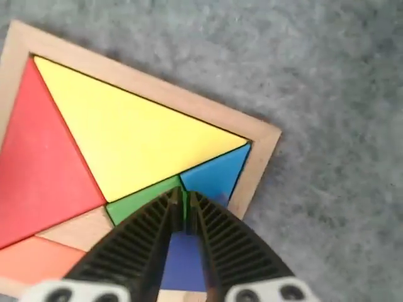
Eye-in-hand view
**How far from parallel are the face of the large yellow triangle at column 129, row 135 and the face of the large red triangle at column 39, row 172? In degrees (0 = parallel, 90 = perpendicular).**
1°.

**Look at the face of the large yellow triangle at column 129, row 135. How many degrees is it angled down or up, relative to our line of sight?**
Down by 8°.

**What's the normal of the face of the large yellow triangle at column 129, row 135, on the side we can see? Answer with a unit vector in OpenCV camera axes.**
[0.03, 0.18, -0.98]

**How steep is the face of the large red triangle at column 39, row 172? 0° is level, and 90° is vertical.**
1°.

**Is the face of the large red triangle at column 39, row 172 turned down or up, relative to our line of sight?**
Down.

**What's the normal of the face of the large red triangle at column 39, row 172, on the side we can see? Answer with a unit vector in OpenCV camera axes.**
[0.01, 0.18, -0.98]

